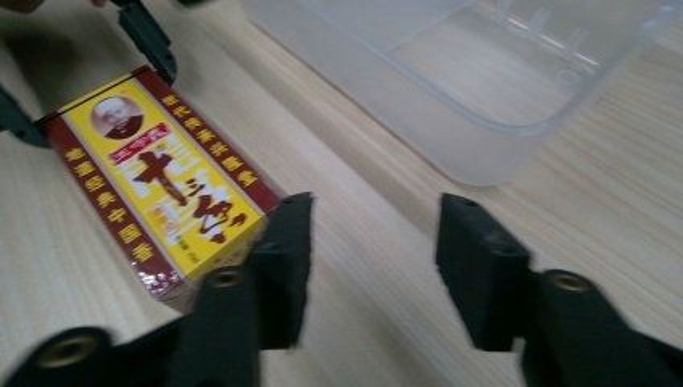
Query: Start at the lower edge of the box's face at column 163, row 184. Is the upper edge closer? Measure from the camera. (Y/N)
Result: N
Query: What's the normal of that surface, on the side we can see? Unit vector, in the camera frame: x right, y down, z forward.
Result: (-0.02, -0.53, -0.85)
